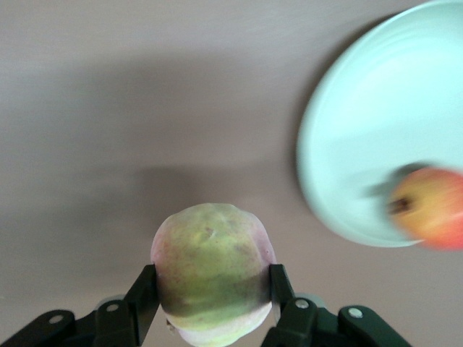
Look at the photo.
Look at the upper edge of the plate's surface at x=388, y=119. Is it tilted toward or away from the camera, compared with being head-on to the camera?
toward the camera
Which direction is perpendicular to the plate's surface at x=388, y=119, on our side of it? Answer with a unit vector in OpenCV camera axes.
[0.06, 0.39, -0.92]
